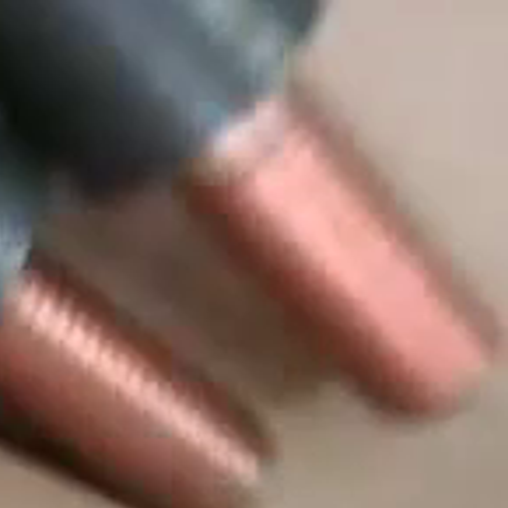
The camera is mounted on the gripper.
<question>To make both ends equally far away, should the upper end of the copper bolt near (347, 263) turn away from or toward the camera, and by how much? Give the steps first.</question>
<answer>Ends: upper (236, 122); lower (458, 405)
Axis, lower to upper (right, down, forward): (-0.54, -0.67, -0.51)
Result: Turn it 33 deg away from the camera</answer>
